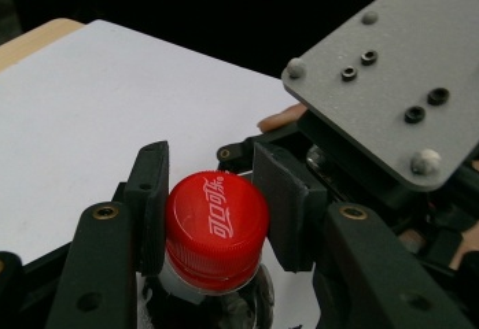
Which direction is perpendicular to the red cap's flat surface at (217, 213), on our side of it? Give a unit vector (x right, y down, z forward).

(0.17, -0.69, -0.70)

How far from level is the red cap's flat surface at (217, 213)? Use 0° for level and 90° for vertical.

6°.

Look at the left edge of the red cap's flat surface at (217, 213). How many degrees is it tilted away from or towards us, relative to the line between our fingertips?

Towards by 3°.

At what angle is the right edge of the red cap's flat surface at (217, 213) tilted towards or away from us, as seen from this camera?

Away by 8°.

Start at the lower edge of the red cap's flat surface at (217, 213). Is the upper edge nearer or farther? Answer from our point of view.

Farther.

